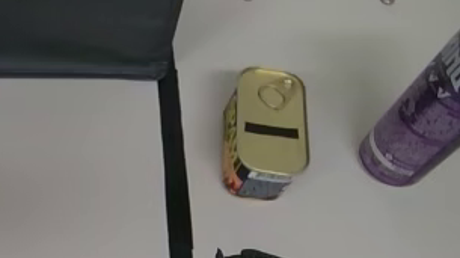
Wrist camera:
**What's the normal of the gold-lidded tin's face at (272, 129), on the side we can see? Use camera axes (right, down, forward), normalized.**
x=0.27, y=-0.56, z=-0.78

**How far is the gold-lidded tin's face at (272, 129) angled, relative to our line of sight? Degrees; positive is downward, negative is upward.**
-36

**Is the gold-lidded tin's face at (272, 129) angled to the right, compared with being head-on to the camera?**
Yes.

